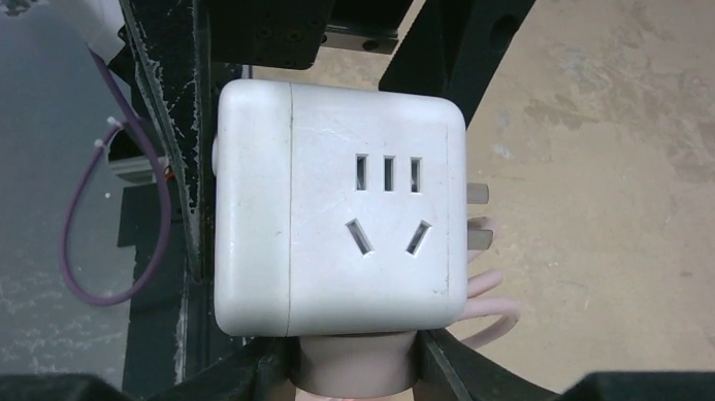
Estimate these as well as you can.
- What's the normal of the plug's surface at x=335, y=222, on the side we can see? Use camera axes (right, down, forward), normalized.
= x=0.25, y=-0.10, z=-0.96
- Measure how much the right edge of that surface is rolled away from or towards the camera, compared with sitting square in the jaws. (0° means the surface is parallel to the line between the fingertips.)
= 15 deg away.
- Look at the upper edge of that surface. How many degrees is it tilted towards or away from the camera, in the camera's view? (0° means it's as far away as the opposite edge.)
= 3 deg away.
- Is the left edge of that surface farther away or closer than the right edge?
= Closer.
